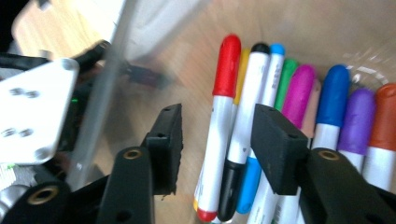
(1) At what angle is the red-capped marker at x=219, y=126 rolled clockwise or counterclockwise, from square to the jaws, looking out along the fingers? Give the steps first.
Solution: Ends: upper x=233, y=34; lower x=205, y=221
Axis, lower to upper (right, down, forward): (0.14, -0.99, -0.06)
Fingers: (-0.01, -0.31, 0.95)
Result: clockwise by 8 degrees
